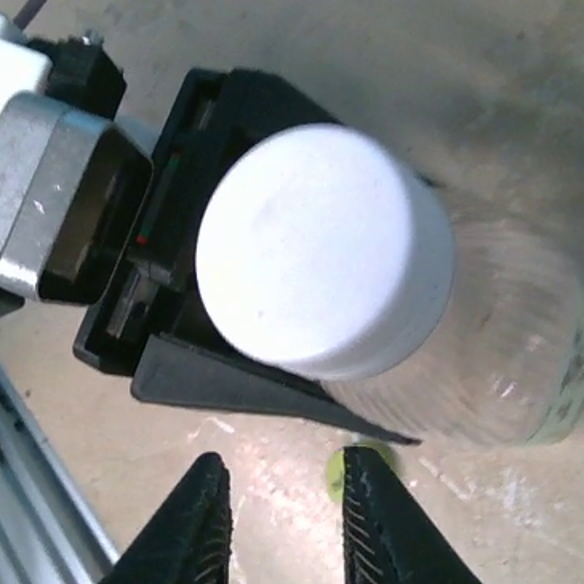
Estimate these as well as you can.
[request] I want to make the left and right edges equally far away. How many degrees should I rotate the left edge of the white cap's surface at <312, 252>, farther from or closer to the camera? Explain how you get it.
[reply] Normal (right, down, forward): [-0.35, -0.10, -0.93]
Result: Turn it 19° closer to the camera
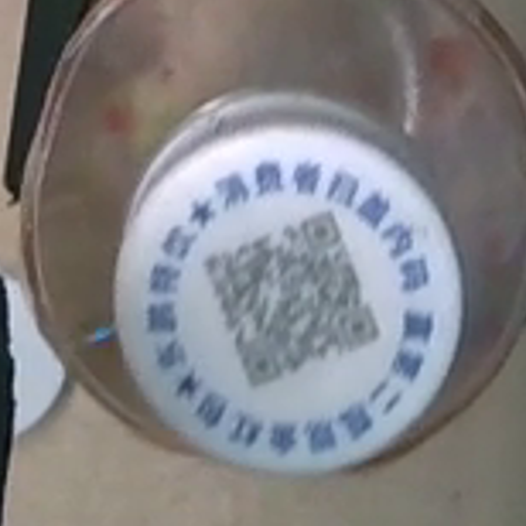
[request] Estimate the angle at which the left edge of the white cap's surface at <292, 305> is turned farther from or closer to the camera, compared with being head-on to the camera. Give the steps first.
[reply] Normal (right, down, forward): [-0.05, 0.32, -0.94]
Result: 2° farther from the camera
